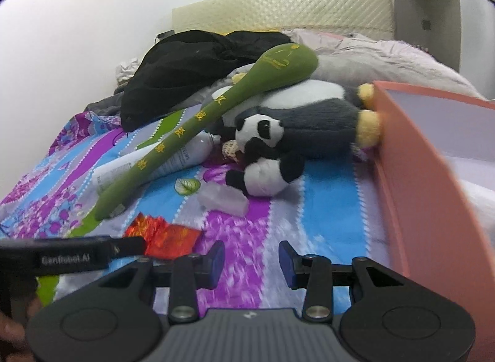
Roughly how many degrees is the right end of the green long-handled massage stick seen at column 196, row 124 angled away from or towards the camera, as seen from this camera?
Away from the camera by 3 degrees

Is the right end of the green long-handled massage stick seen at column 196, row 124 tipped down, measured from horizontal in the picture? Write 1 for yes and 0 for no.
0

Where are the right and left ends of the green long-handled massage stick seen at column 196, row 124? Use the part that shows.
column 310, row 47 and column 95, row 218

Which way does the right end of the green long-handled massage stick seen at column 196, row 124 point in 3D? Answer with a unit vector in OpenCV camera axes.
[0.78, -0.63, 0.05]

